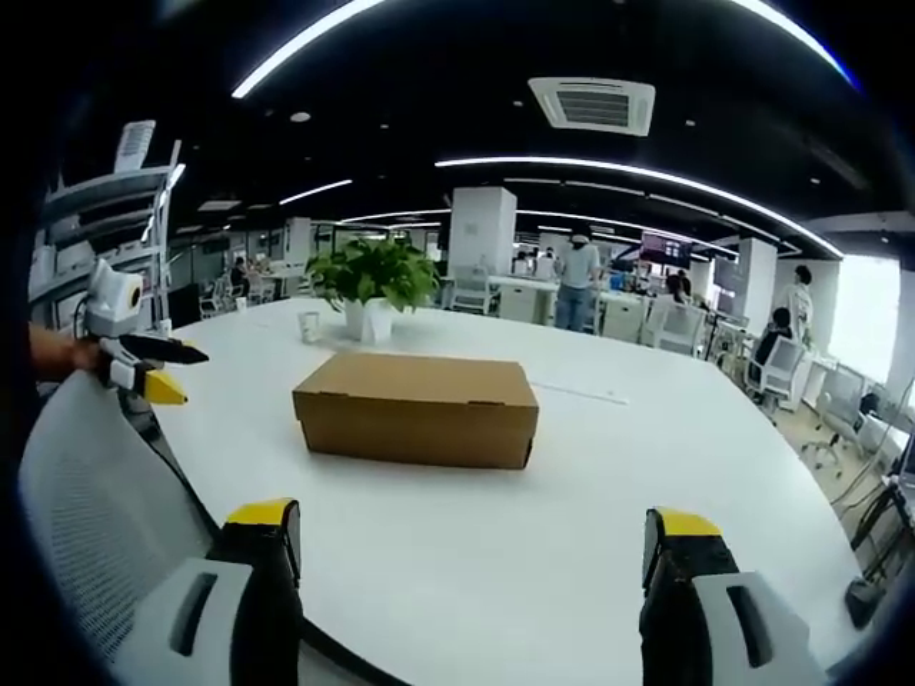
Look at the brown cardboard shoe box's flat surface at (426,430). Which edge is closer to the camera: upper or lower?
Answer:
upper
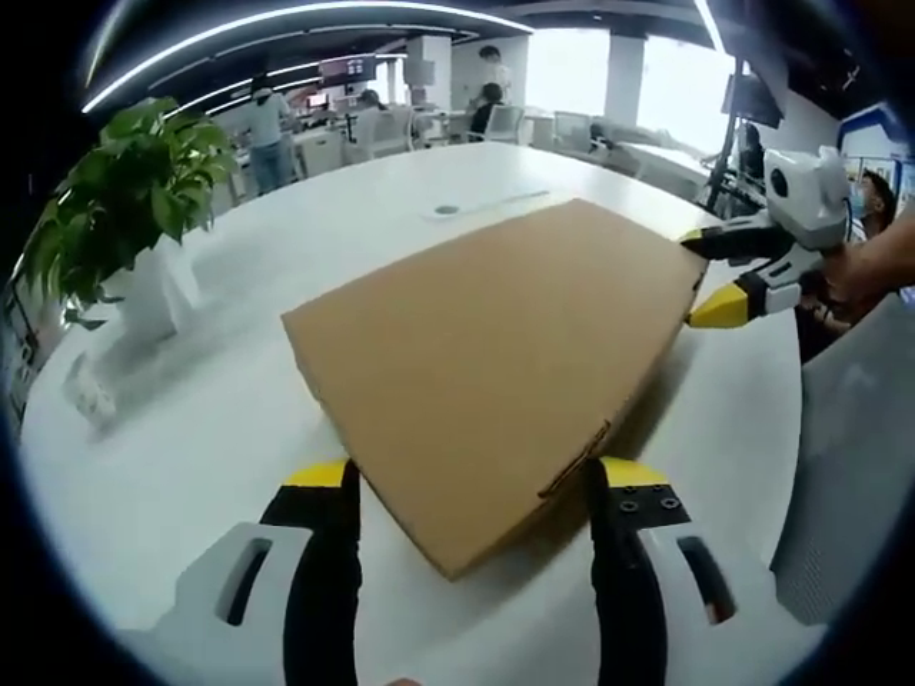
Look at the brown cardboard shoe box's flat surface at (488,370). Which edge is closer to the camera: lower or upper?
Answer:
lower
